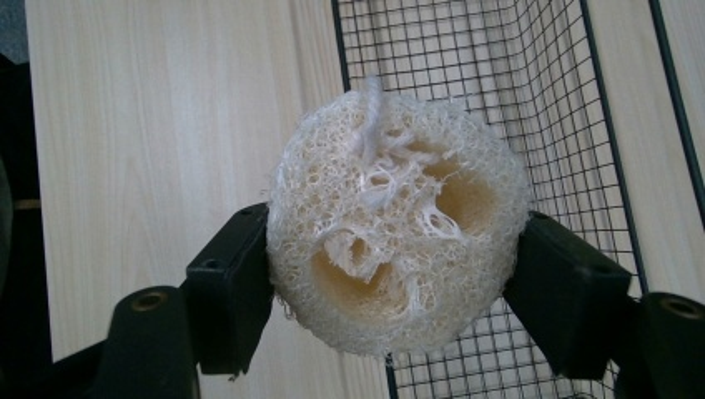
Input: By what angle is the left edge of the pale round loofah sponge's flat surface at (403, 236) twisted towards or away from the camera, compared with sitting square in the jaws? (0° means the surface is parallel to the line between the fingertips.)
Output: 4 degrees towards.
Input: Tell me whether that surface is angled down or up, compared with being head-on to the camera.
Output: Down.
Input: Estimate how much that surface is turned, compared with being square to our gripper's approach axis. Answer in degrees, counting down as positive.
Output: -10
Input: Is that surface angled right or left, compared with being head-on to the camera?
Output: Right.
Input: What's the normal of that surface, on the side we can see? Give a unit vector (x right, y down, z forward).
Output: [0.08, 0.14, -0.99]
